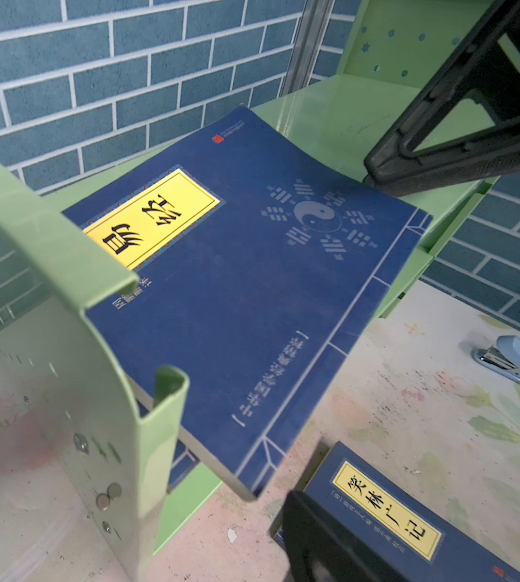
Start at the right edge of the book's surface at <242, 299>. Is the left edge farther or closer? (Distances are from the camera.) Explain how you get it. Normal (right, down, forward): [0.31, -0.64, -0.70]
Result: closer
